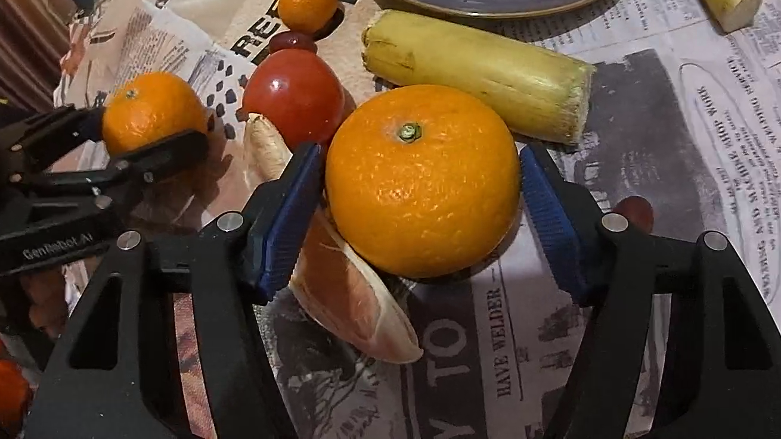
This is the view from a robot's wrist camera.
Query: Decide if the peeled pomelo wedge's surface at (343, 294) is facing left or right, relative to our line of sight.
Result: Left
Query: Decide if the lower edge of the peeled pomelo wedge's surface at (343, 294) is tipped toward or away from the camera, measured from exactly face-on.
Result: Away
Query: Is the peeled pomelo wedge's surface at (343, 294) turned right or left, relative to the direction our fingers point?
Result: Left
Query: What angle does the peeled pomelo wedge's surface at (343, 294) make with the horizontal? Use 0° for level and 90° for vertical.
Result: 27°
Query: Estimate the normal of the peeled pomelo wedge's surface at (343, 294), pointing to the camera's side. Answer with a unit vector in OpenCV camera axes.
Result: x=-0.53, y=0.10, z=-0.84
